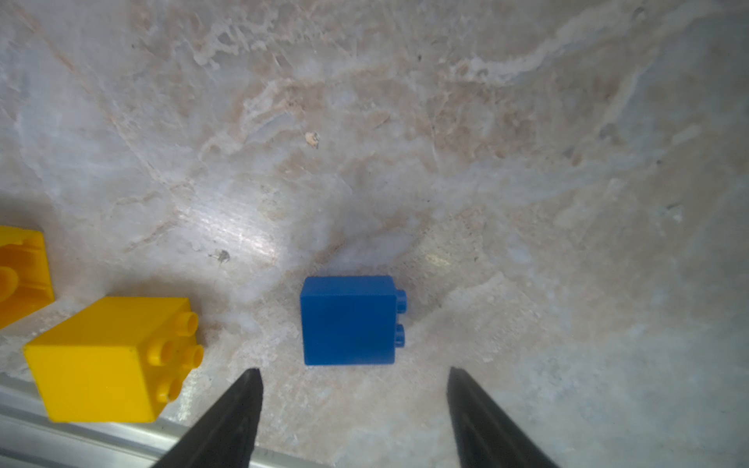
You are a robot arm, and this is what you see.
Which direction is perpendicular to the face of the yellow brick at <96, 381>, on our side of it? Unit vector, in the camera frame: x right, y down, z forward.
x=0.08, y=0.27, z=-0.96
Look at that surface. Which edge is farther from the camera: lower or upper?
the lower edge
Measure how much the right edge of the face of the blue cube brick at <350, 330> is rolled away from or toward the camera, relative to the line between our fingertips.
0°
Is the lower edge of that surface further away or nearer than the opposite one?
further away
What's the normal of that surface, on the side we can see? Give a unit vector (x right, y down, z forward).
x=0.07, y=0.28, z=-0.96
